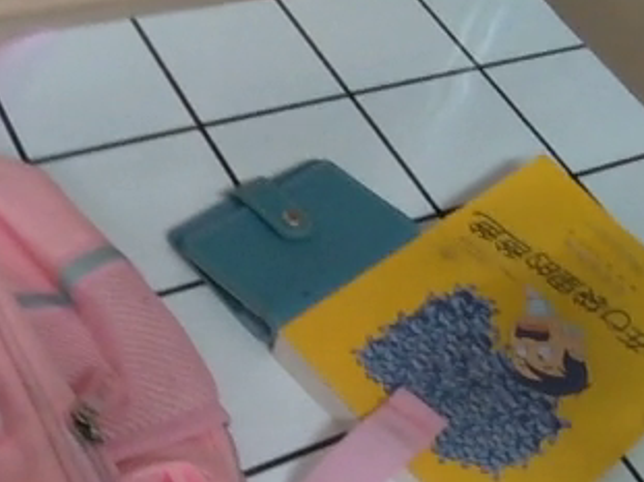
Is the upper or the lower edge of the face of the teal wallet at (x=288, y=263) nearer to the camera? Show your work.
Normal (right, down, forward): [0.20, -0.69, -0.70]
Result: Lower.
